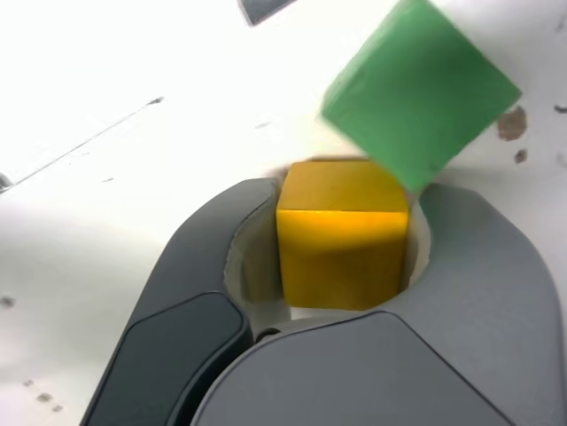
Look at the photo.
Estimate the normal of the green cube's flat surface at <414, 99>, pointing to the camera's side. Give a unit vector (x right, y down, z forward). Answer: (-0.13, 0.33, -0.93)
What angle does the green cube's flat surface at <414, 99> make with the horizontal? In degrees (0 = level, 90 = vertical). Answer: 10 degrees.
